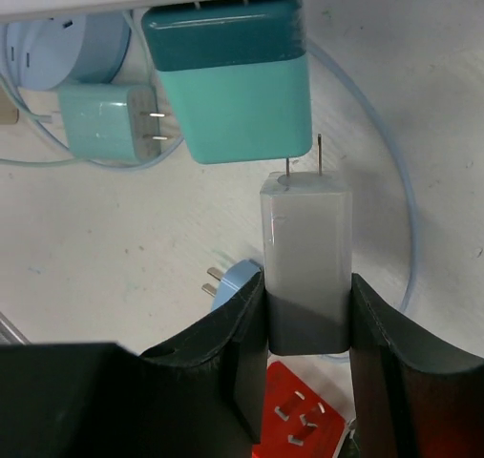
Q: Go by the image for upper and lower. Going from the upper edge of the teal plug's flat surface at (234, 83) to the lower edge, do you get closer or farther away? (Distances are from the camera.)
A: farther away
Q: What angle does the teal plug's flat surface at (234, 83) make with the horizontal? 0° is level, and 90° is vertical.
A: 30 deg
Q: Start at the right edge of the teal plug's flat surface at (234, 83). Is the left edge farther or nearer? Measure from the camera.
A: farther
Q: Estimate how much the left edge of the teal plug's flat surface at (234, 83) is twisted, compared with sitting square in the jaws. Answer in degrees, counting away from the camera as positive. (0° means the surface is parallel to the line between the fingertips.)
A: 0
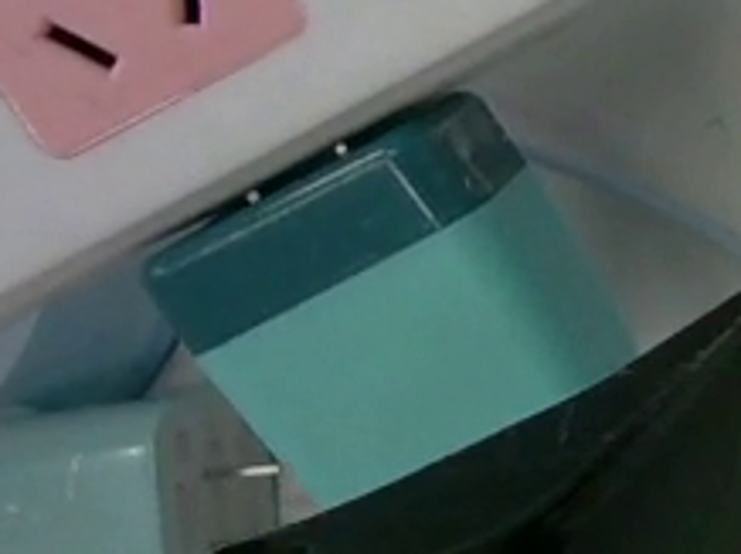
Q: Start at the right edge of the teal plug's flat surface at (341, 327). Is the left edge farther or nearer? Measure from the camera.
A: farther
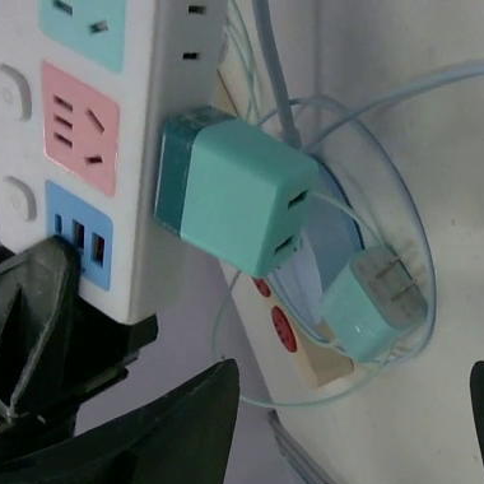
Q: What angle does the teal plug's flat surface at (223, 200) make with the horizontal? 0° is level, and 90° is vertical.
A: 34 deg
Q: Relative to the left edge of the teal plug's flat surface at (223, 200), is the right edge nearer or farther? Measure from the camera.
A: nearer
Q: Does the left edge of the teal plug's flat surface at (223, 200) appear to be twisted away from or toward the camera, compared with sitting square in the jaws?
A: away
